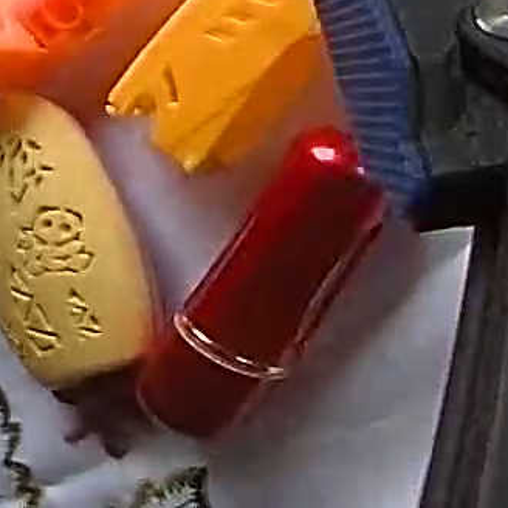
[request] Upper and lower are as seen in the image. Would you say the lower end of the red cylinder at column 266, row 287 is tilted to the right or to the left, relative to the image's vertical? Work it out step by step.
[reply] Ends: lower column 159, row 422; upper column 363, row 142
Result: to the left
